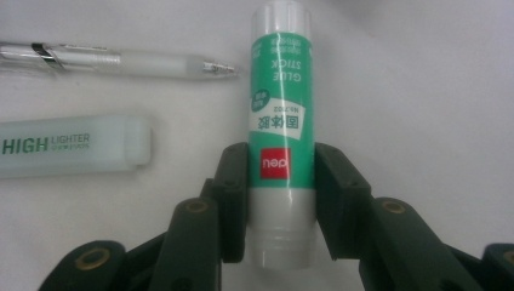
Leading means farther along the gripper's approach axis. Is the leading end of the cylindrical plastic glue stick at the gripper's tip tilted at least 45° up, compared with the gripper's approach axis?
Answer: yes
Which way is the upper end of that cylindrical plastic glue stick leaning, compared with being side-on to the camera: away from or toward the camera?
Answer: away from the camera
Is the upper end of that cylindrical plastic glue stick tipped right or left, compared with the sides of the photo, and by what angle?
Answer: left by 1°
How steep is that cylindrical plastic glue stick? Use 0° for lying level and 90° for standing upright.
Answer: 2°
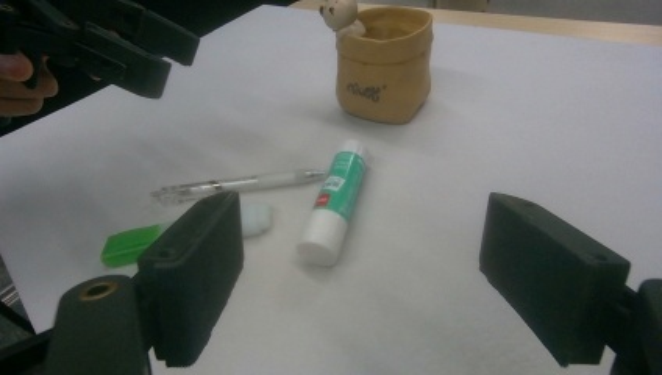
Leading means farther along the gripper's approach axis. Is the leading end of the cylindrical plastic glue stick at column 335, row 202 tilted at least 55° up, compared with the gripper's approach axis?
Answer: no
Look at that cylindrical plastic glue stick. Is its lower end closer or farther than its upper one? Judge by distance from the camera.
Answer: closer
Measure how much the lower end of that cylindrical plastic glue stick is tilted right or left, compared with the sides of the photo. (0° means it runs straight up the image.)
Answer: left by 19°
